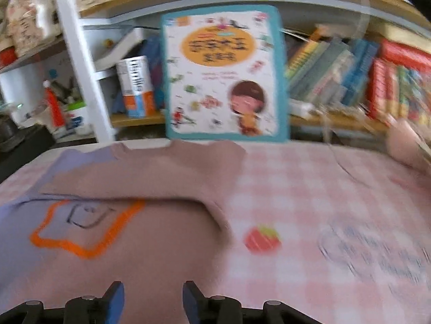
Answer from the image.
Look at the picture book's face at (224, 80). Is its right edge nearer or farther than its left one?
nearer
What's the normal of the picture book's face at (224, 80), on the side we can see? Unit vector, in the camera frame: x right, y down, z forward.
x=-0.21, y=0.13, z=-0.97
